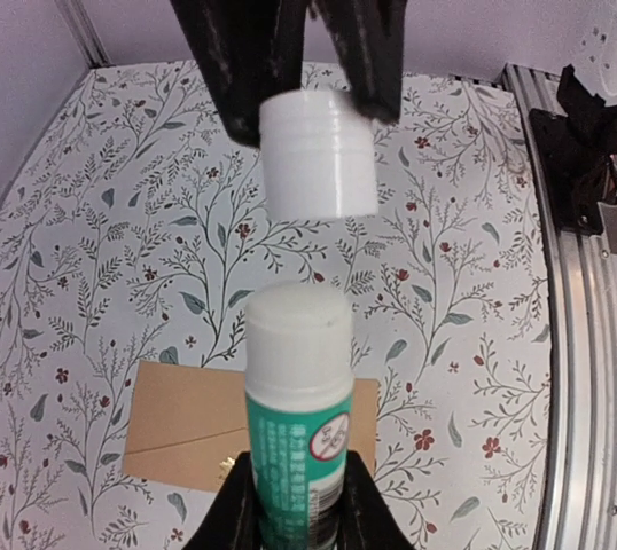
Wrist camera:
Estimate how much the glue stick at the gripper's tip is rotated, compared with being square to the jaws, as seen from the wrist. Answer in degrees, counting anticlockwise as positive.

-1

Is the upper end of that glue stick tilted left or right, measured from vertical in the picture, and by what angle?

0°

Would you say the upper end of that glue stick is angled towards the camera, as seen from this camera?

yes

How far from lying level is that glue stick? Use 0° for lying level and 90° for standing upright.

42°

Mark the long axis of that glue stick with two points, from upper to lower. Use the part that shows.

(300, 284) and (297, 549)

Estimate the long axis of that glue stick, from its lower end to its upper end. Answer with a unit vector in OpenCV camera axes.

x=0.01, y=-0.95, z=-0.30

